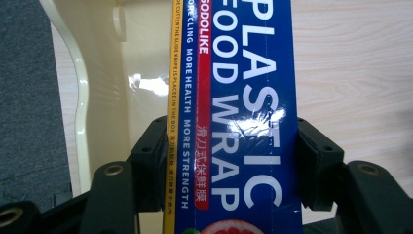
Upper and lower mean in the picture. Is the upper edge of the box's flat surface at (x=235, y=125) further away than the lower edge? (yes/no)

yes

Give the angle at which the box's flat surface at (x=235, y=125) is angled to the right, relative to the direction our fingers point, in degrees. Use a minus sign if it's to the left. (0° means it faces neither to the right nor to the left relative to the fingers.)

5

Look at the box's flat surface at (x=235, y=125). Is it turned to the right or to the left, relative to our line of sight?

to the right

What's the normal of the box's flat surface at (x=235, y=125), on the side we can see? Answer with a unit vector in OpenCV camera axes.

(0.08, -0.18, -0.98)

